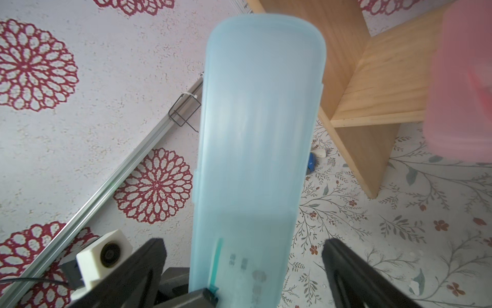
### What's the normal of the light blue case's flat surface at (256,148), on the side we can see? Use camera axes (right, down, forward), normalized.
x=-0.08, y=0.23, z=-0.97

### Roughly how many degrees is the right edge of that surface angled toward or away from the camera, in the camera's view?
Toward by 1 degree.

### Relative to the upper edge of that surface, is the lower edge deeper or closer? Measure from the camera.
Deeper.

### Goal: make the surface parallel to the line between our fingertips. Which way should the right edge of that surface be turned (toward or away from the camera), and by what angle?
Turn it away from the camera by 5 degrees.

